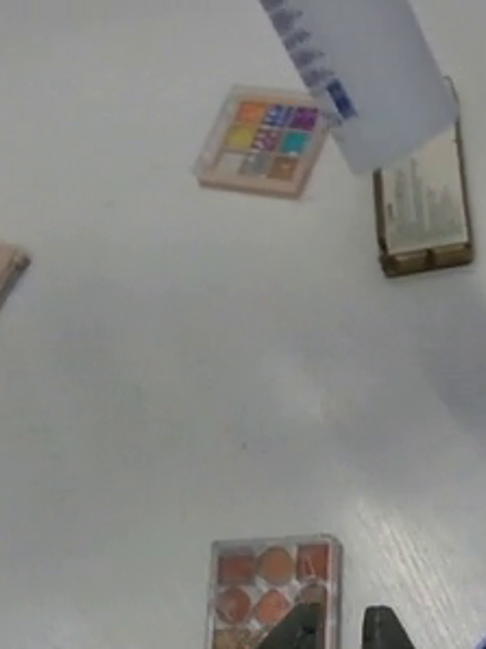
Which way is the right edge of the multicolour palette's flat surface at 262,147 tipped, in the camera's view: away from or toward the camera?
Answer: Toward.
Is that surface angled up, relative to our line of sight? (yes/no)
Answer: Yes.
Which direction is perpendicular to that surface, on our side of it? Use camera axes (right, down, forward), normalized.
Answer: [-0.35, -0.53, -0.77]
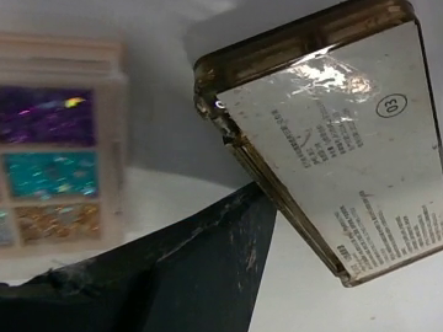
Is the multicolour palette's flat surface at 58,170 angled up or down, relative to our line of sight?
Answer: Down.
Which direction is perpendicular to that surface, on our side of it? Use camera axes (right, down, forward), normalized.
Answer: [0.11, 0.78, -0.62]
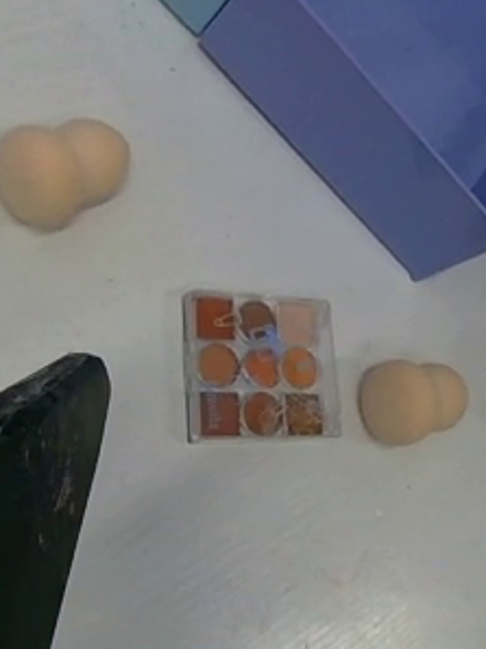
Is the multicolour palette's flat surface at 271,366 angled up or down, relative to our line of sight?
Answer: Up.
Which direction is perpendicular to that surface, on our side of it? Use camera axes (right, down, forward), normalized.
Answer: [0.40, -0.26, -0.88]
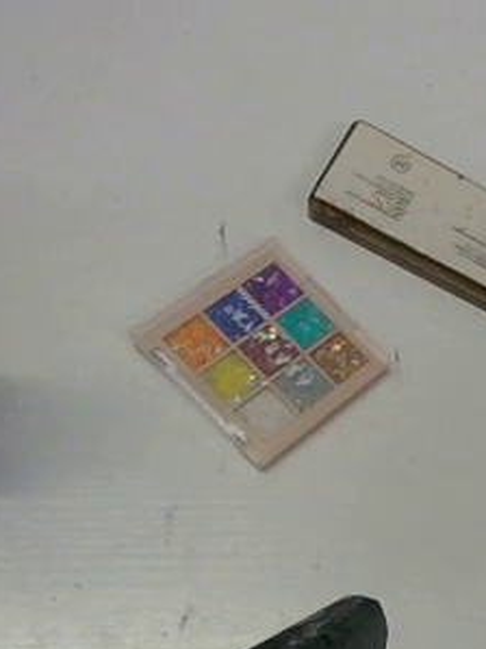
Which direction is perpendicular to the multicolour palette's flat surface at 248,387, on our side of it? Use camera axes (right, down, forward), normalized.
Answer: [0.00, -0.42, -0.91]
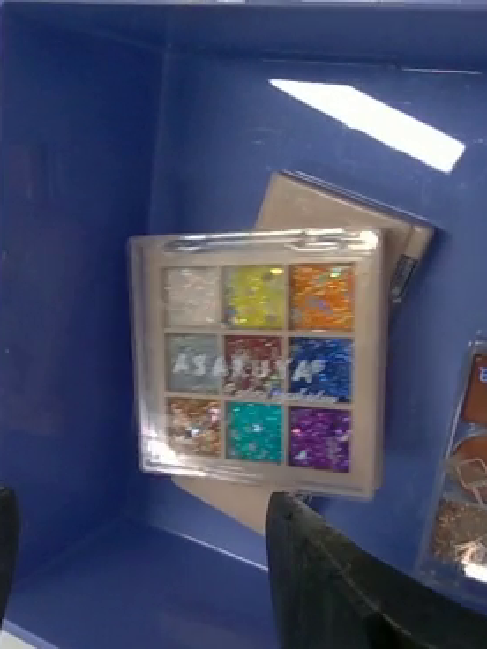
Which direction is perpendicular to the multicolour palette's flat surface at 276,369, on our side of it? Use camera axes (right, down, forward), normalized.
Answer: [-0.43, 0.11, -0.90]
